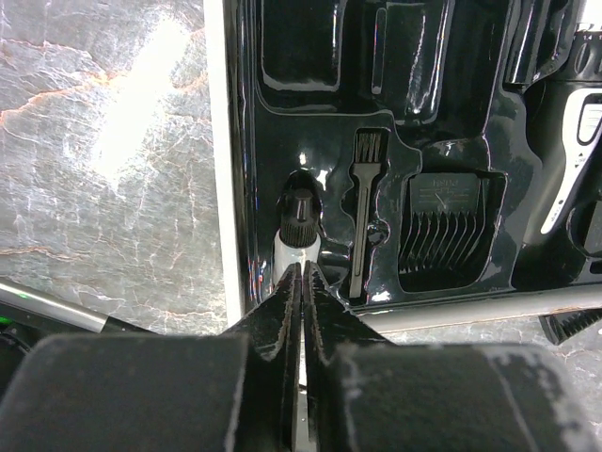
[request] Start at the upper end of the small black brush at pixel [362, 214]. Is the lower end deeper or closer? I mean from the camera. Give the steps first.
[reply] Ends: lower [354, 298]; upper [370, 129]
Axis, upper to lower (right, down, forward): x=-0.03, y=0.93, z=0.36
Result: deeper
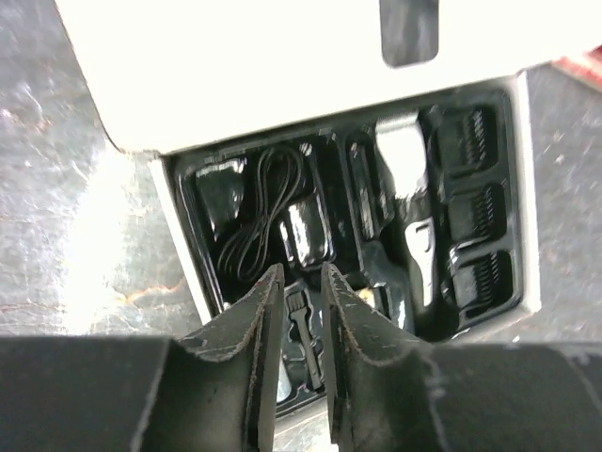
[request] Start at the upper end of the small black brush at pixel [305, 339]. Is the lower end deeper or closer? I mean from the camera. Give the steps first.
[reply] Ends: lower [318, 388]; upper [293, 293]
Axis, upper to lower (right, down, forward): x=0.23, y=0.94, z=0.25
Result: deeper
